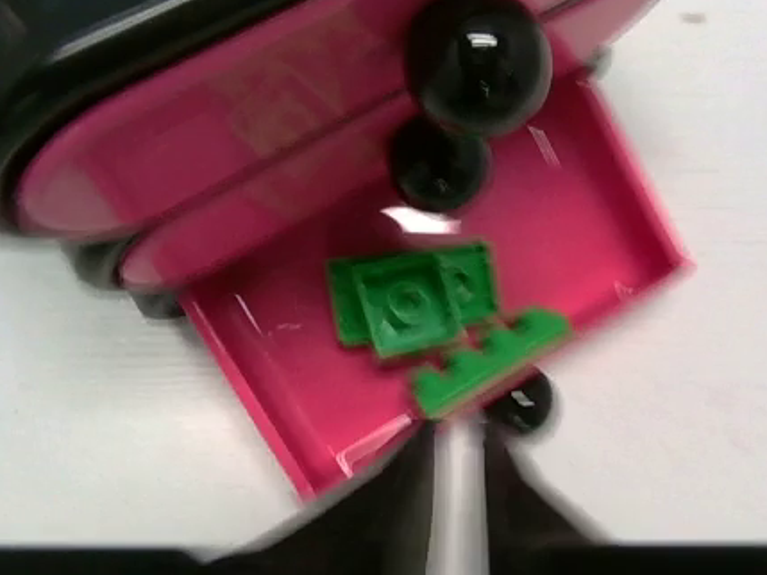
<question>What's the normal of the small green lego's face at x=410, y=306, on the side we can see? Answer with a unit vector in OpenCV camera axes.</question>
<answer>(0.03, -0.21, -0.98)</answer>
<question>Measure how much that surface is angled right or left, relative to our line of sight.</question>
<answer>Right by 4°.</answer>
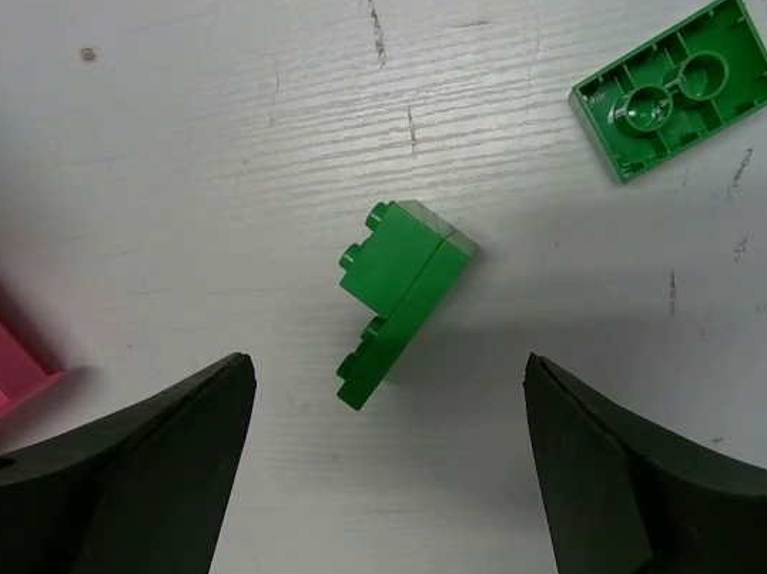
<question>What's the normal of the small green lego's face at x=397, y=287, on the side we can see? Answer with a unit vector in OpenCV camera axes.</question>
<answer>(-0.19, 0.20, -0.96)</answer>
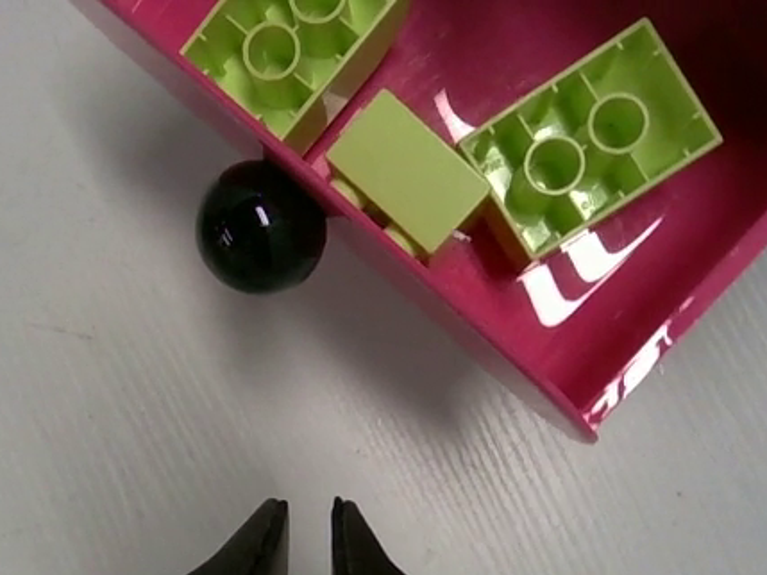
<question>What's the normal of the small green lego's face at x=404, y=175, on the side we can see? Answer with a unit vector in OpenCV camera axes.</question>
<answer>(-0.01, -0.18, -0.98)</answer>
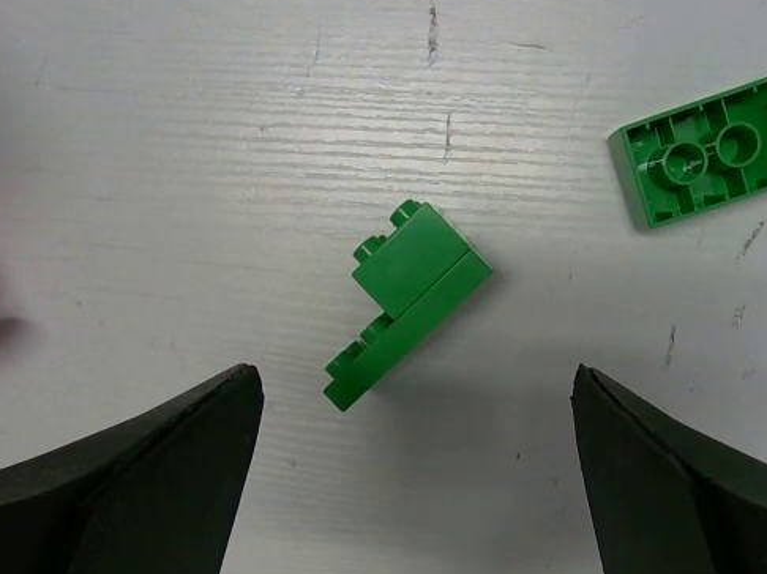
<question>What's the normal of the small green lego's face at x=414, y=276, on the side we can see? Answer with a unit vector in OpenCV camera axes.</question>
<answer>(-0.18, 0.09, -0.98)</answer>
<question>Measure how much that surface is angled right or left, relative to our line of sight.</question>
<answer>Left by 8°.</answer>
